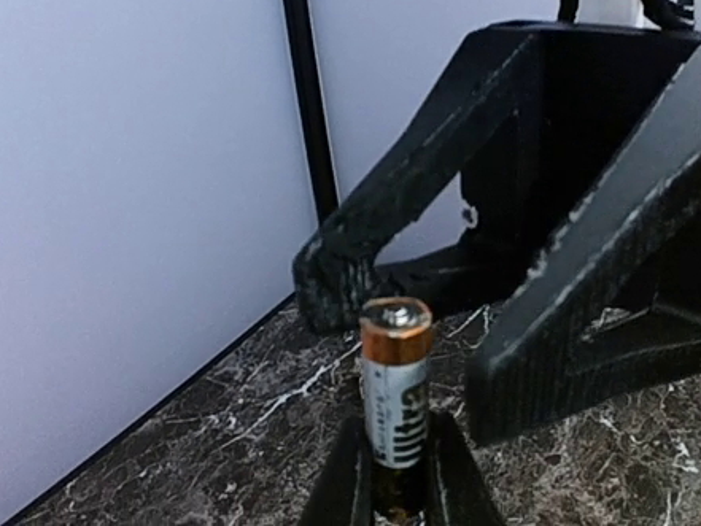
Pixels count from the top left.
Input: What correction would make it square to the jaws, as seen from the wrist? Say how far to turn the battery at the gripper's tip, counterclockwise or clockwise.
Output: turn it CCW by 1 deg
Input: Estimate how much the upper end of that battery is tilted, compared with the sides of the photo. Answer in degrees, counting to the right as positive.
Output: 0
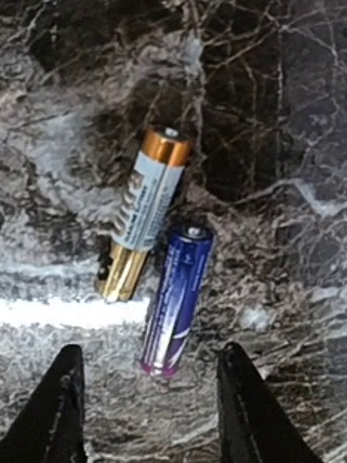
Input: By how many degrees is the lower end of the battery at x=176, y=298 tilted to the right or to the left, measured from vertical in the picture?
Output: left by 15 deg
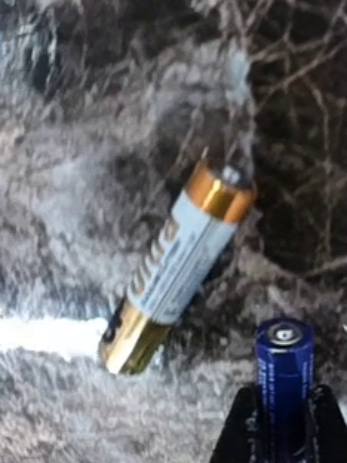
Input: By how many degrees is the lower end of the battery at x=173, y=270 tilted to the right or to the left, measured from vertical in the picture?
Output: left by 31 deg
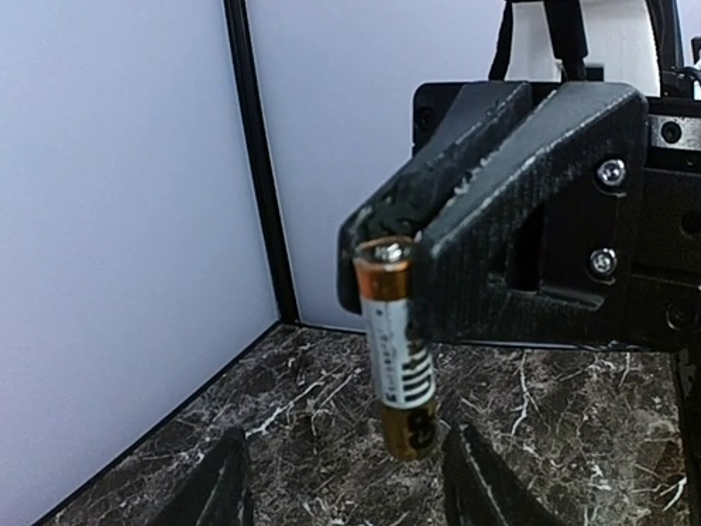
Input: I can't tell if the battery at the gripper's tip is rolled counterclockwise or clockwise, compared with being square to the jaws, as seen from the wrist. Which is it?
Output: CCW
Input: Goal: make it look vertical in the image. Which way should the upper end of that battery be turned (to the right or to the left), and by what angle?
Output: turn it right by 13 deg
